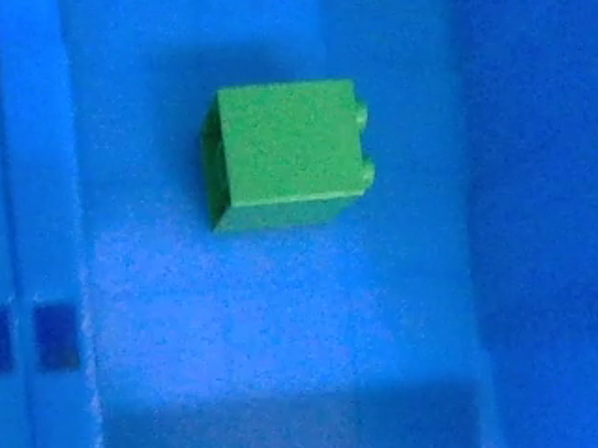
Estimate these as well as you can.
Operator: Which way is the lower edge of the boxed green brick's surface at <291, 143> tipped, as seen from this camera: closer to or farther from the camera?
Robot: Closer
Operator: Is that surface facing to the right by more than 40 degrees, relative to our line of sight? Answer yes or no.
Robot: No
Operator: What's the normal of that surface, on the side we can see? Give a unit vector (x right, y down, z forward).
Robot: [0.26, -0.20, -0.94]
